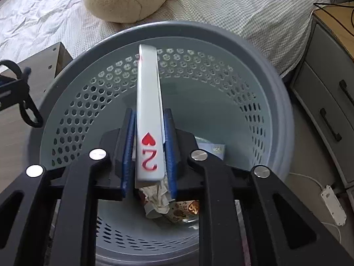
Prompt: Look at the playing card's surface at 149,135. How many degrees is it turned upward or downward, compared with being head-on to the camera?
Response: upward by 26°

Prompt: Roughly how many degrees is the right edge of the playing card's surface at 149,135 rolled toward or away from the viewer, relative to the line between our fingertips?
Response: away from the viewer by 8°

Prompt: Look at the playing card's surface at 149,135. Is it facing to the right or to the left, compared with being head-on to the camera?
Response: to the right

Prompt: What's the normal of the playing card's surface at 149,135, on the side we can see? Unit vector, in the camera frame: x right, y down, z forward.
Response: x=0.26, y=-0.45, z=-0.85

